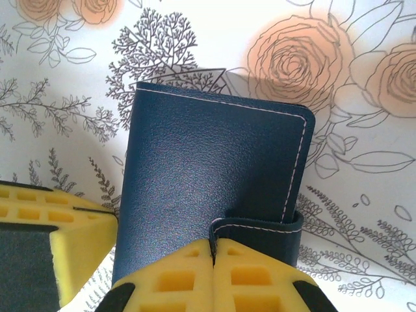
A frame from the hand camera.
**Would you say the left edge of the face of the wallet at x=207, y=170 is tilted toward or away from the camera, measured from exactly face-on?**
Away from the camera

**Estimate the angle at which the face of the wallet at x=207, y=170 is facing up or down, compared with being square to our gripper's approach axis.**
20 degrees up

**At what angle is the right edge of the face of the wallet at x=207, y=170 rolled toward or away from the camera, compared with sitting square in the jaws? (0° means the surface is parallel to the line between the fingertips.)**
18 degrees toward the camera

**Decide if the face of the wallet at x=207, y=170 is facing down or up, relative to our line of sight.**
Down

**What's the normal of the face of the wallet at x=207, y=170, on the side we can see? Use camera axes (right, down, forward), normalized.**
(-0.32, 0.10, -0.94)

